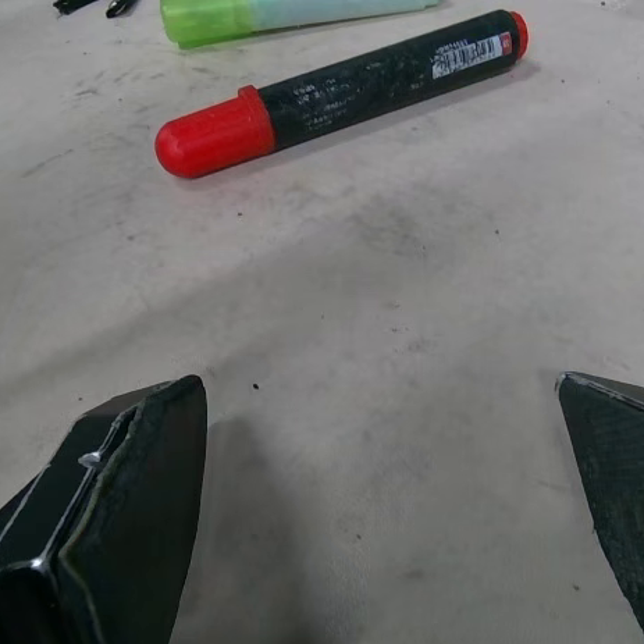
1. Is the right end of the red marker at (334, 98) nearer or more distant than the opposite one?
More distant
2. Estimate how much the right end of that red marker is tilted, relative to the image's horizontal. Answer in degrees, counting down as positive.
-18
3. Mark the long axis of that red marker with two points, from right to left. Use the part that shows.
(528, 35) and (157, 158)
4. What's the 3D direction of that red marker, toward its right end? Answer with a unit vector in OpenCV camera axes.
[0.90, -0.38, 0.21]
